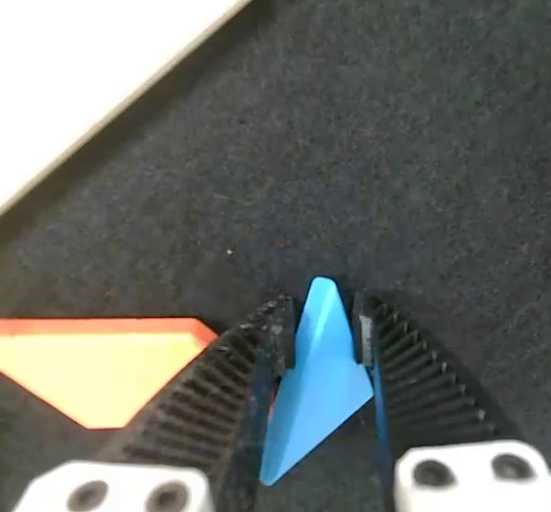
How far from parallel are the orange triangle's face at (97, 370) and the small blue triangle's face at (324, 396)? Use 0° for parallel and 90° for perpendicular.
12 degrees
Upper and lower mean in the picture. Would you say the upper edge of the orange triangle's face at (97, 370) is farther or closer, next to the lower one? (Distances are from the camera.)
closer
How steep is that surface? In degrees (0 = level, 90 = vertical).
3 degrees
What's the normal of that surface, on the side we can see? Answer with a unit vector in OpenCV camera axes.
[0.01, 0.43, -0.91]
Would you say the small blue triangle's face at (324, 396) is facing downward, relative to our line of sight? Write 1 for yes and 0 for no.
1
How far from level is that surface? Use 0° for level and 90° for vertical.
11 degrees
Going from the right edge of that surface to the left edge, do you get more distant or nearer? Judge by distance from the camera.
nearer
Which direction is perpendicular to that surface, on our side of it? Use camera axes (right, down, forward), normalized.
[0.21, 0.37, -0.91]
